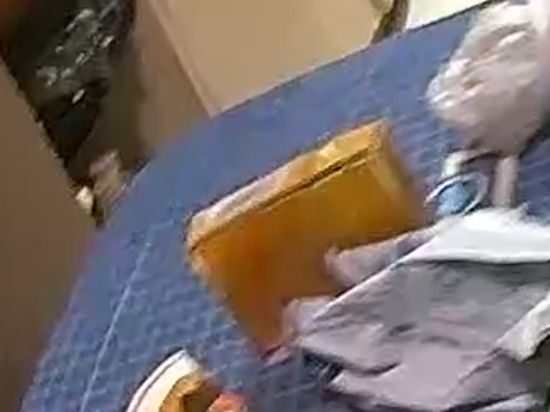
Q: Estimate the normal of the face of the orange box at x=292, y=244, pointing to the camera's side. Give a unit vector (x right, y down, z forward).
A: (-0.13, 0.47, -0.87)
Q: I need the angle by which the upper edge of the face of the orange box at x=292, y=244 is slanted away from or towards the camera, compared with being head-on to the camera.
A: 30° towards the camera
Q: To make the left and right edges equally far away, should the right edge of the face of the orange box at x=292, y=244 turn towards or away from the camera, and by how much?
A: Turn it 8° away from the camera
